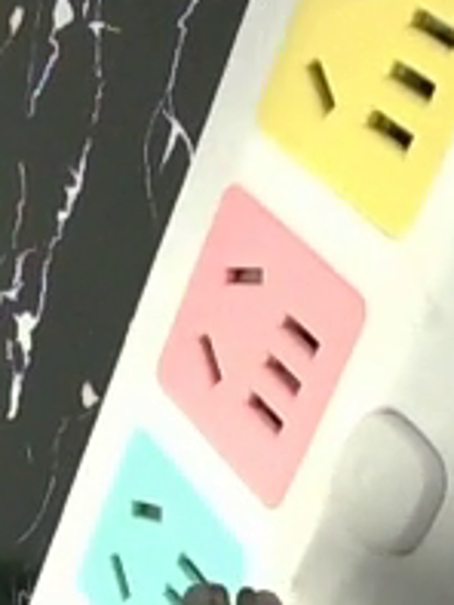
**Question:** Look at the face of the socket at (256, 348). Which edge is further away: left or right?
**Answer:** left

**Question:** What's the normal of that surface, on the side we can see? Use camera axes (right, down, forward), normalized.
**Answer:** [-0.79, -0.03, -0.62]

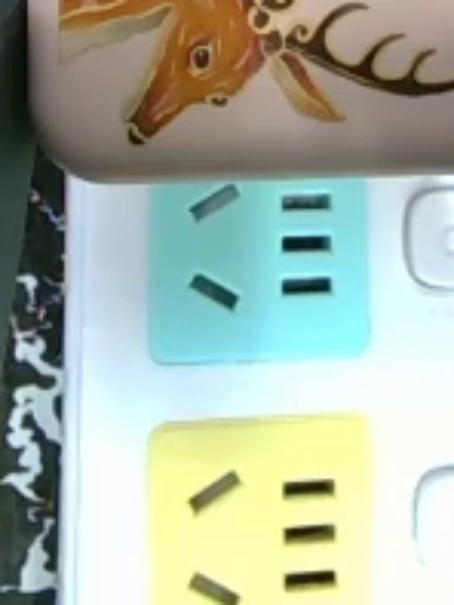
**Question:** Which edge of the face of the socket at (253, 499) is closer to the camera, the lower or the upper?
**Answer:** upper

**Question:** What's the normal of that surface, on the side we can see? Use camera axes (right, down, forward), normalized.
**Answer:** [0.09, 0.17, -0.98]

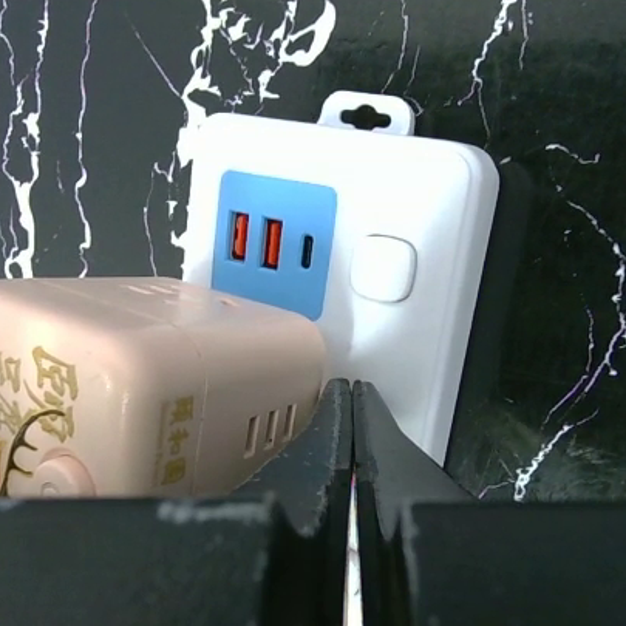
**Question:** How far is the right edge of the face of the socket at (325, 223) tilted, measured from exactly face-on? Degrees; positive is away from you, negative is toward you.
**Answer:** -28

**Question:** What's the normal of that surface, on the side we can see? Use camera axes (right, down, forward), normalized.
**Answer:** [-0.49, 0.16, -0.86]

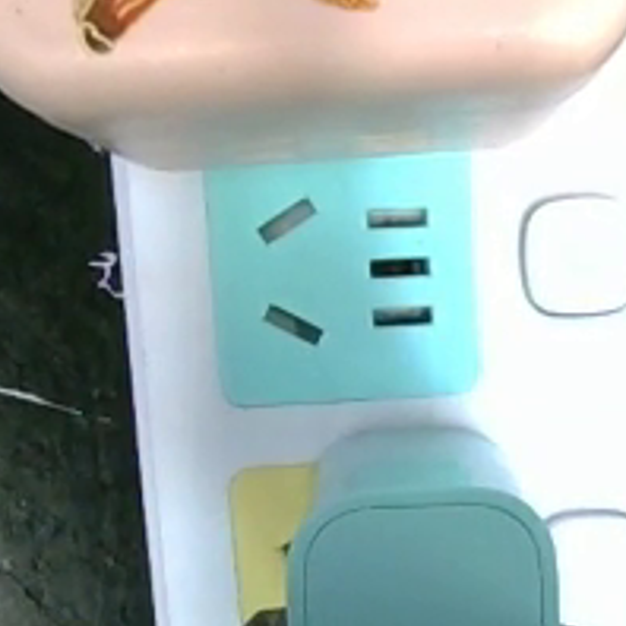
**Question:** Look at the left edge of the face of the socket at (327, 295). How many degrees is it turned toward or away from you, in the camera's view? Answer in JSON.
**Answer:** {"direction": "away", "degrees": 2}

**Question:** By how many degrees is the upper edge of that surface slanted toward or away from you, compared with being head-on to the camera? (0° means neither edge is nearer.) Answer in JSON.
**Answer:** {"direction": "toward", "degrees": 1}

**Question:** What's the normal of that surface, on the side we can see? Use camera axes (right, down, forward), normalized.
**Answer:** [-0.05, 0.03, -1.00]

